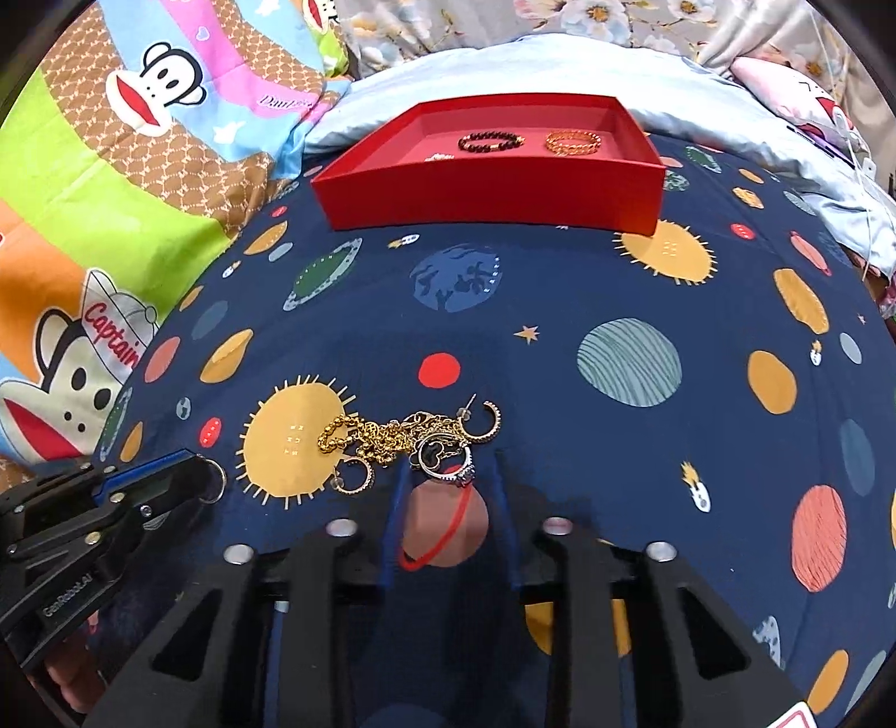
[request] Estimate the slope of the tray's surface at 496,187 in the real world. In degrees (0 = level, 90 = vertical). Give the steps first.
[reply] Normal (right, down, forward): (-0.26, 0.82, -0.50)
Up: (-0.20, -0.57, -0.80)
Result: 89°
